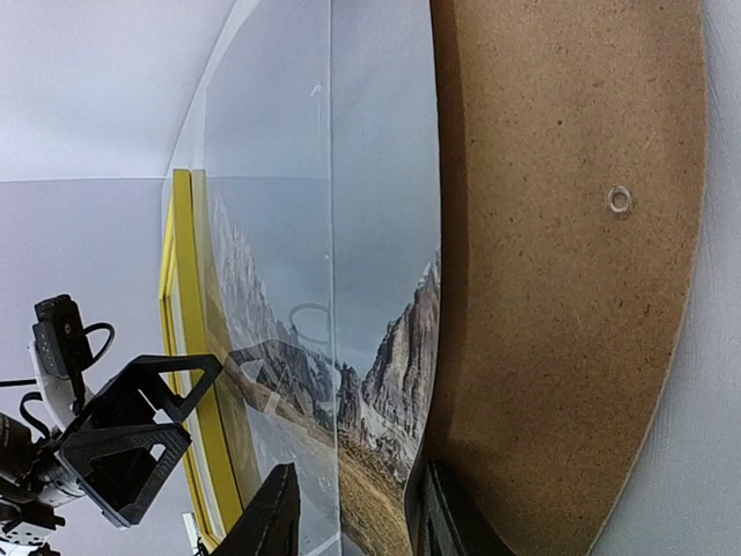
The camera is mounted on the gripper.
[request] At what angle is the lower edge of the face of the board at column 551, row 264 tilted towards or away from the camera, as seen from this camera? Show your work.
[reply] Normal (right, down, forward): (-0.82, 0.05, -0.58)
Result: away from the camera by 2°
